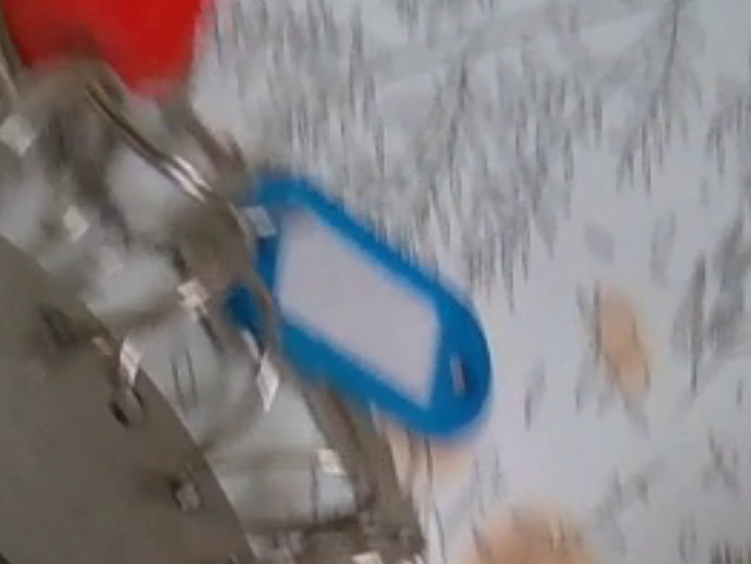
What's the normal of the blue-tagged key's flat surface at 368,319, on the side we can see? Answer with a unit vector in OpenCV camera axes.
(0.68, -0.25, -0.69)
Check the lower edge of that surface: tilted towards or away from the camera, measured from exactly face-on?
Towards.
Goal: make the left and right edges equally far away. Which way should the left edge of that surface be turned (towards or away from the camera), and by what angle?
Turn it away from the camera by 44 degrees.
